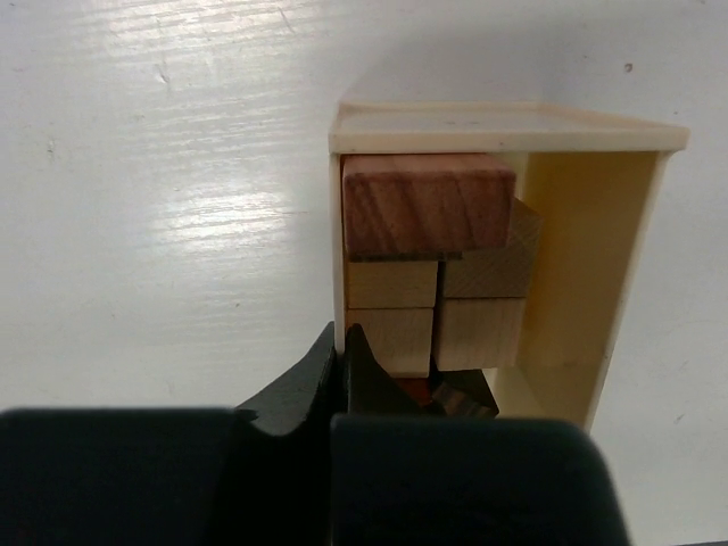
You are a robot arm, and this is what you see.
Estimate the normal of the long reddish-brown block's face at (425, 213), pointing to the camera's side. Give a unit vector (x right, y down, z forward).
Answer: x=0.02, y=0.45, z=-0.89
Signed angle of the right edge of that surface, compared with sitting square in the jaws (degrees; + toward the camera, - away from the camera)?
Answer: -2
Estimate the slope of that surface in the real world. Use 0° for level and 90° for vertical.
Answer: 2 deg
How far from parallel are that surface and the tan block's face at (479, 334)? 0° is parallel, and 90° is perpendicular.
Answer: 1 deg
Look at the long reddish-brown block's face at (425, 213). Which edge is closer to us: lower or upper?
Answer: Upper
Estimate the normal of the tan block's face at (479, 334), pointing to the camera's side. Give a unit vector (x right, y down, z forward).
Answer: x=0.04, y=0.46, z=-0.89
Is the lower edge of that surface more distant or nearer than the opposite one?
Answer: More distant
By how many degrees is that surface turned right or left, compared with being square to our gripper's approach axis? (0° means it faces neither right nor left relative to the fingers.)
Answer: 3 deg right
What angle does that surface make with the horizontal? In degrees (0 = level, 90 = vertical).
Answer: 2 deg
